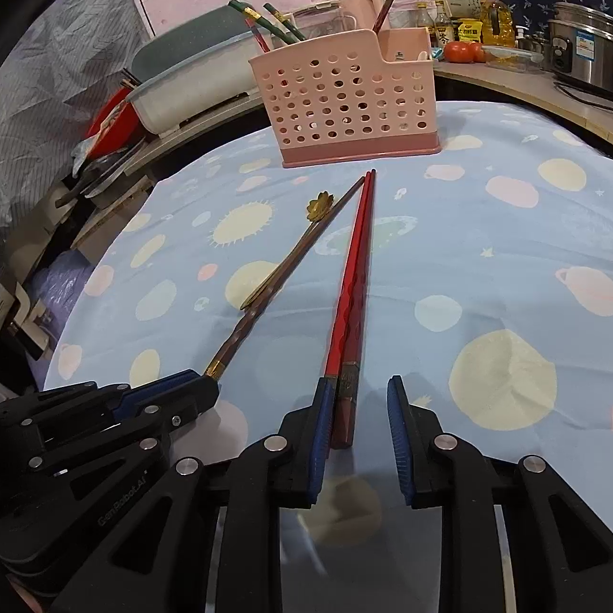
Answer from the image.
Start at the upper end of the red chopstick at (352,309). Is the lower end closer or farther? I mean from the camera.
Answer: Closer.
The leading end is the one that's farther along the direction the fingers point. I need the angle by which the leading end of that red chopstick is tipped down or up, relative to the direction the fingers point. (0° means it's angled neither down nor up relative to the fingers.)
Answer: 39 degrees up.
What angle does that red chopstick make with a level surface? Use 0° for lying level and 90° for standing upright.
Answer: 1 degree.
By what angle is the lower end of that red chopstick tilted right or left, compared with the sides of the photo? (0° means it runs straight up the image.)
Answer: 7 degrees left.
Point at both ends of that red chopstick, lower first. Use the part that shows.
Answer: (336,448) and (369,169)
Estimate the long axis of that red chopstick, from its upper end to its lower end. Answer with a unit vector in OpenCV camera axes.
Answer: (-0.19, 0.78, -0.59)
